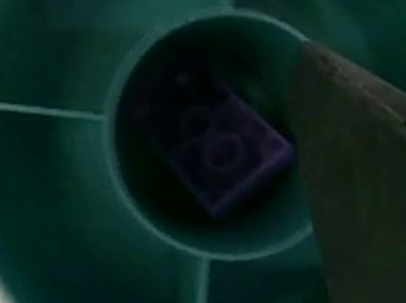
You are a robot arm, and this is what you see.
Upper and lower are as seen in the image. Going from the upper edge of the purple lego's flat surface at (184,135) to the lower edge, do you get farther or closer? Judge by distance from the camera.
Closer
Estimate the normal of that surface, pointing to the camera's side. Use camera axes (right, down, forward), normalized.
x=-0.19, y=-0.48, z=-0.86
